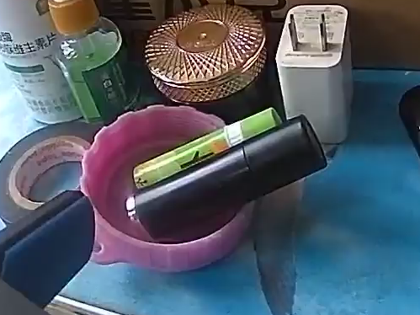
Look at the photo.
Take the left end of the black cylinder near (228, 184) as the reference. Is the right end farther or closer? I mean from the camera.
closer
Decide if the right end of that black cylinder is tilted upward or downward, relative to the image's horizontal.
up
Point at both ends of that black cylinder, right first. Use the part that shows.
(316, 135) and (139, 230)
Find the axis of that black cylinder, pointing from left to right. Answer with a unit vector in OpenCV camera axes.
(0.85, -0.47, -0.25)
